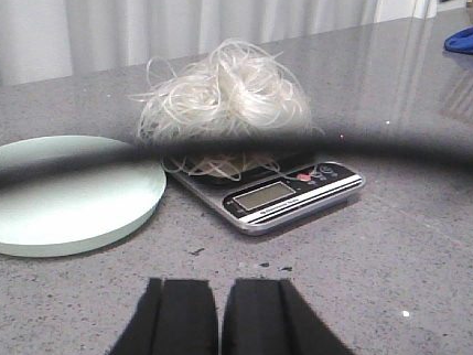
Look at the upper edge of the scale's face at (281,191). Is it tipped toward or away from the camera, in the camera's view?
away
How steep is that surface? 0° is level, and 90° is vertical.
1 degree
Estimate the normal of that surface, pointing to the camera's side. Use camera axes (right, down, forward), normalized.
[0.06, -0.87, -0.50]
